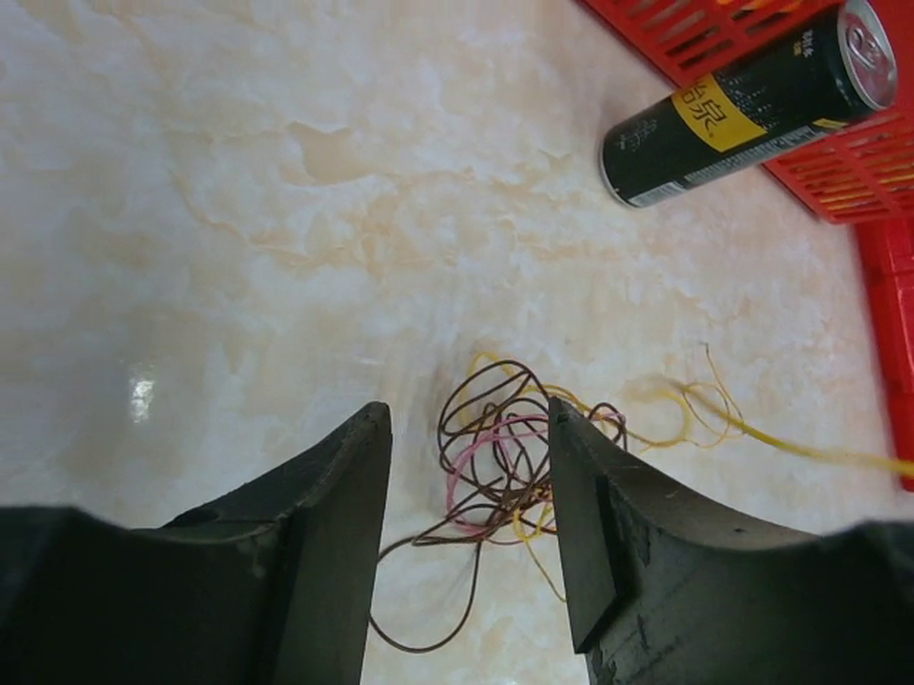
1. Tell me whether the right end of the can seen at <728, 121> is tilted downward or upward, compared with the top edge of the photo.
Upward.
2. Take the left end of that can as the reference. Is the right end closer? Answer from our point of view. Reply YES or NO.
YES
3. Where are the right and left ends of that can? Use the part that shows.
<890, 44> and <603, 180>
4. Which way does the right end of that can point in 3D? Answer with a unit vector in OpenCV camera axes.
x=0.54, y=-0.12, z=-0.84
